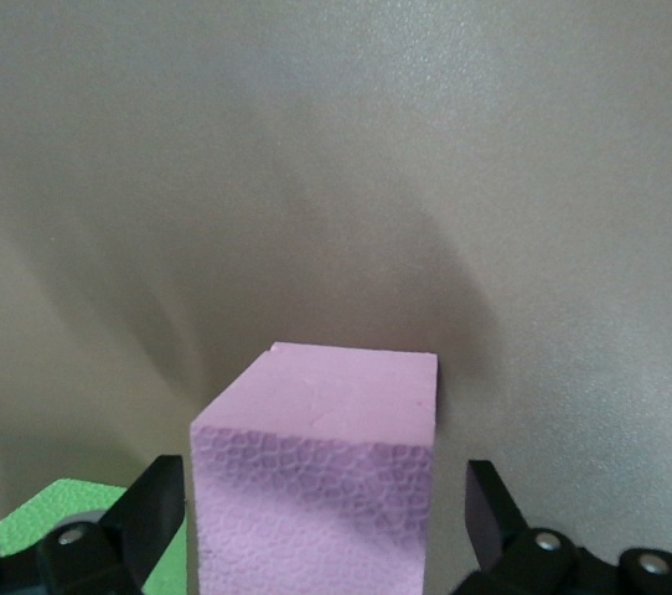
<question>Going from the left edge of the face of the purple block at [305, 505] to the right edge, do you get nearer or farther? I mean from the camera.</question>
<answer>Nearer</answer>
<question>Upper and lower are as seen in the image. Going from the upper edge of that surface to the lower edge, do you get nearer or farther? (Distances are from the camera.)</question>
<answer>Farther</answer>
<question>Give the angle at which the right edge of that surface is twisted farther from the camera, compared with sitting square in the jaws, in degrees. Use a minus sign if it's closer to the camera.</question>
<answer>-9</answer>
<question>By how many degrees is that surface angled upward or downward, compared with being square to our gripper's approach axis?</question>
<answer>Down by 8 degrees</answer>
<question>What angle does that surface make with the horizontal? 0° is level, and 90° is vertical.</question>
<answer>1 degree</answer>
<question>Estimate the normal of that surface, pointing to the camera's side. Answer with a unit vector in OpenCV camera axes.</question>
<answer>(-0.19, 0.21, -0.96)</answer>
